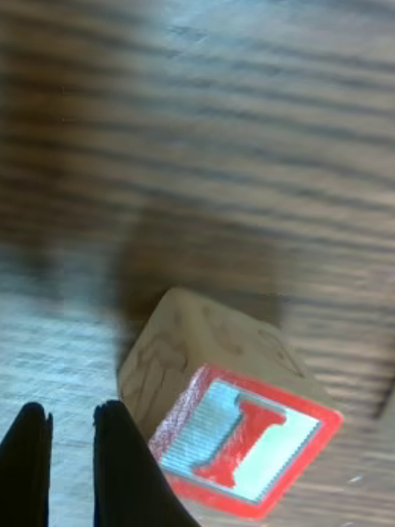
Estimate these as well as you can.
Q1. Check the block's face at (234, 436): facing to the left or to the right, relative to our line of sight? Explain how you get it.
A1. Normal (right, down, forward): [0.23, 0.26, -0.94]
Result: right

